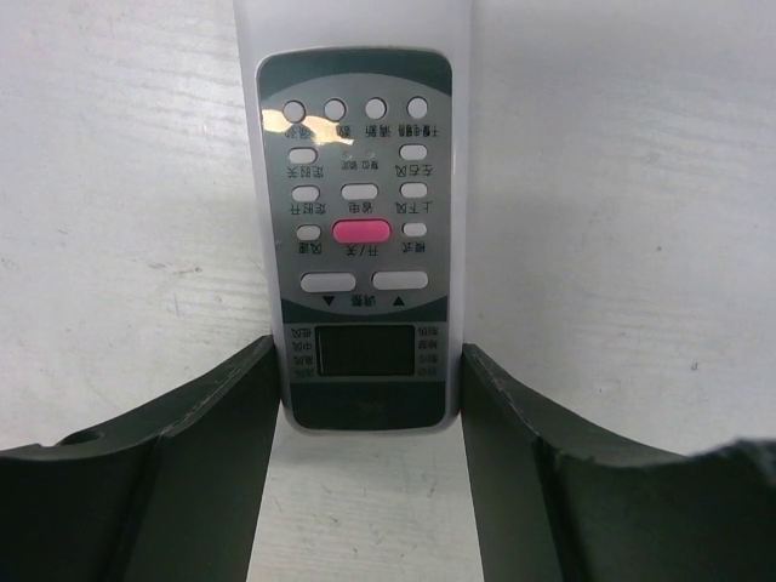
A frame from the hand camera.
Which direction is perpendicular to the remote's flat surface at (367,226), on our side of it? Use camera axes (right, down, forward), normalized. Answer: [-0.01, 0.32, -0.95]
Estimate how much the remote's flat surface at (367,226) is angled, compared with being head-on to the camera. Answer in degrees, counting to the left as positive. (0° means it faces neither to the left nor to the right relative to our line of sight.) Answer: 3
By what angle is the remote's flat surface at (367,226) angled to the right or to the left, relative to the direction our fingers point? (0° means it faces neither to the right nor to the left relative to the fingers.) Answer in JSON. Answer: {"direction": "none", "degrees": 0}
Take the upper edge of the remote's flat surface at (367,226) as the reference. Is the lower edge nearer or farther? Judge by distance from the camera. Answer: Farther
